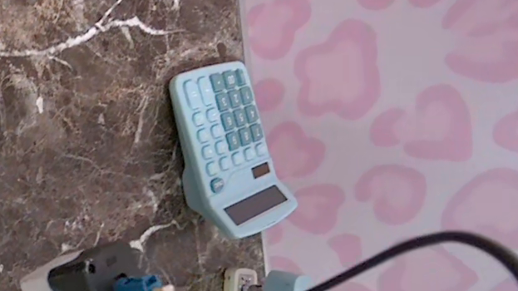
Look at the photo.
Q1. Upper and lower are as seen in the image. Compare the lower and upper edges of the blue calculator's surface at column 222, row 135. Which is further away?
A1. the upper edge

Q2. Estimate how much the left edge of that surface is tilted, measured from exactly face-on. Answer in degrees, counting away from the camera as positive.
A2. -59

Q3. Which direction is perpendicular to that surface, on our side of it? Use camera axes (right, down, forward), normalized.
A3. [0.85, -0.27, -0.46]

